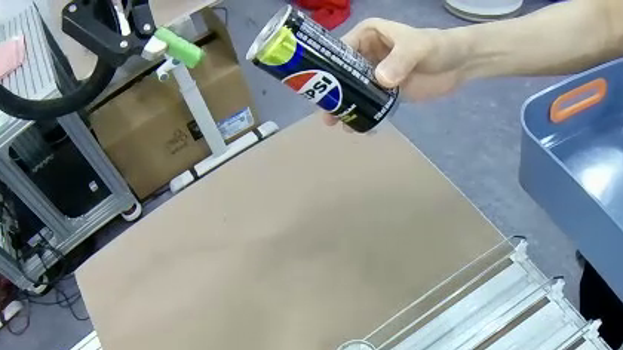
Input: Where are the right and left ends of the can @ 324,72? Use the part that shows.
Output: 382,120 and 266,26
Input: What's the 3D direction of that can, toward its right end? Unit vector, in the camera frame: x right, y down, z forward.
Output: x=0.73, y=0.52, z=0.43
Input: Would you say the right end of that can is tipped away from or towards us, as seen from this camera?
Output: away
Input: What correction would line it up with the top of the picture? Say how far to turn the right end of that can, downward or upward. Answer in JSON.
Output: {"turn": "up", "degrees": 39}
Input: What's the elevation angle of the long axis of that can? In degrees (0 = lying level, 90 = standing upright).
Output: 54°
